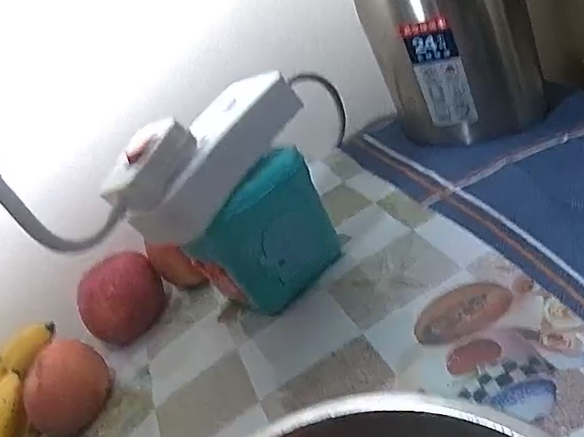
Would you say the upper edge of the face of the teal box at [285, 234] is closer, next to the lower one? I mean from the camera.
yes
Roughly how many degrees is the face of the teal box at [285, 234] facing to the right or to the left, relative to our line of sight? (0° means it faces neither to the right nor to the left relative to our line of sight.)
right by 36 deg
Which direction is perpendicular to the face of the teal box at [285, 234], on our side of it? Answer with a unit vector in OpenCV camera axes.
(0.58, 0.16, -0.80)
